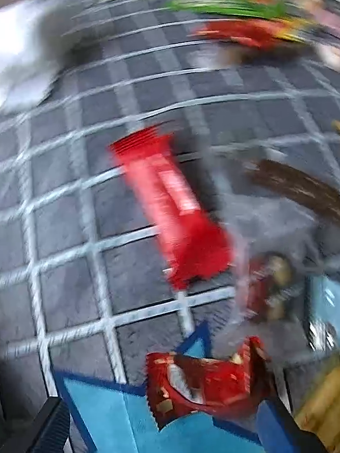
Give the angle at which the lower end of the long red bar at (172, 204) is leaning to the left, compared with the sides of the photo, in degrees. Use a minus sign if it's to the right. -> -28
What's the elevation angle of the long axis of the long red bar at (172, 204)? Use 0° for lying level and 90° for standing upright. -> 3°
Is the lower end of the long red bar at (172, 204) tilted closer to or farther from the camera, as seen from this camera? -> closer to the camera
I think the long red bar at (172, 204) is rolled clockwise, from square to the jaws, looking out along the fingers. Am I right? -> no
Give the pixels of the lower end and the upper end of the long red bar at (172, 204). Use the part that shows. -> (210, 278) and (132, 132)
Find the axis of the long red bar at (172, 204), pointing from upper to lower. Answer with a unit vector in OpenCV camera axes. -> x=0.43, y=0.85, z=-0.30
